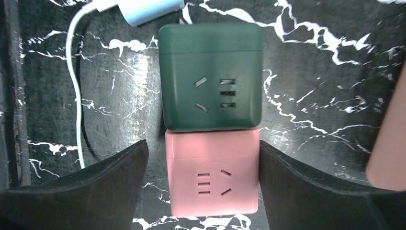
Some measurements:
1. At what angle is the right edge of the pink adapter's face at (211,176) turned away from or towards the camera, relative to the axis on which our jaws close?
Away from the camera by 1 degree
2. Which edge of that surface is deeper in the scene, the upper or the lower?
The lower edge
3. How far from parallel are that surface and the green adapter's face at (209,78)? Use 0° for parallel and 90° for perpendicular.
1 degree
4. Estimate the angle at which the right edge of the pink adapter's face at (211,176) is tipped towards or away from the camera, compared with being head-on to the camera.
Away from the camera by 4 degrees
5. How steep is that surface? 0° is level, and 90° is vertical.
6 degrees
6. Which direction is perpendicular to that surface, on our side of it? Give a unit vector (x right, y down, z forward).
(0.03, 0.13, -0.99)
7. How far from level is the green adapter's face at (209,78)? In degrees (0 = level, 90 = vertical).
6 degrees
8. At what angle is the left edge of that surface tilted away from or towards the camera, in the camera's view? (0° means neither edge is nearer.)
Towards the camera by 3 degrees
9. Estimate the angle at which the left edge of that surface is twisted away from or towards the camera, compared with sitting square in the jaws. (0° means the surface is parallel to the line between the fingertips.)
0 degrees
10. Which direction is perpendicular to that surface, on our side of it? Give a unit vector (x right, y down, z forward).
(0.02, 0.15, -0.99)
